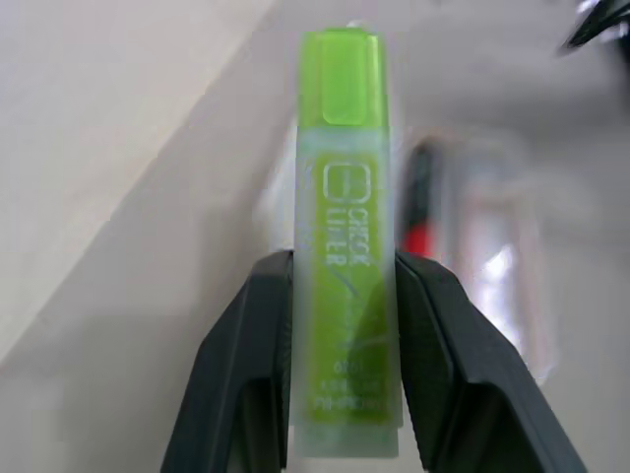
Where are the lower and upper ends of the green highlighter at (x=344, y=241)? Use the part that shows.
(x=348, y=458) and (x=340, y=27)
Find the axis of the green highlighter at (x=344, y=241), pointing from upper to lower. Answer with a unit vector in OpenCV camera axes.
[0.00, 0.96, -0.27]
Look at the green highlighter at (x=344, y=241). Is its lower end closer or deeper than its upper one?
Closer
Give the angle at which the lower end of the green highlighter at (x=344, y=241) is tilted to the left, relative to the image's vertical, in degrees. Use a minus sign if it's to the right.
-1
